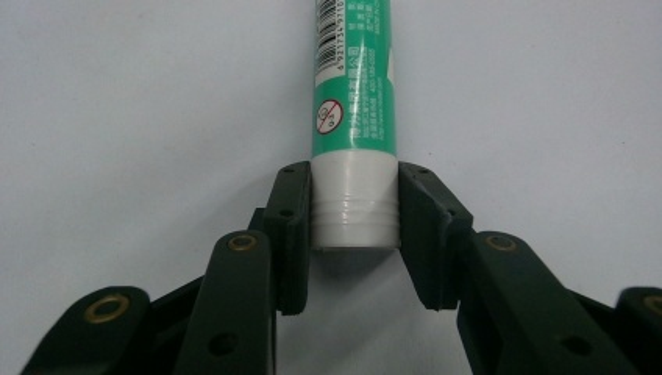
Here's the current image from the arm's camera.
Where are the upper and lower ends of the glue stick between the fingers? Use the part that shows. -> 354,0 and 352,250
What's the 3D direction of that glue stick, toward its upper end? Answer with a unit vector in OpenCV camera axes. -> [0.01, -0.99, 0.11]
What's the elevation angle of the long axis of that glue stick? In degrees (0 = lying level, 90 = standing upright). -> 6°.
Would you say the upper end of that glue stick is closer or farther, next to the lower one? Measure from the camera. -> Farther.
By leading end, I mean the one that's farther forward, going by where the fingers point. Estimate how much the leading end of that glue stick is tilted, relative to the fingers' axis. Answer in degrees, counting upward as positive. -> 66
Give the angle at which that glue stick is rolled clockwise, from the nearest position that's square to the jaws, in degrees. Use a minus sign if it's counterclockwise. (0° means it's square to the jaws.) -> 1
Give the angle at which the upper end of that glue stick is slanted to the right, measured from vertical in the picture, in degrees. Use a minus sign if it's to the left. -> 0
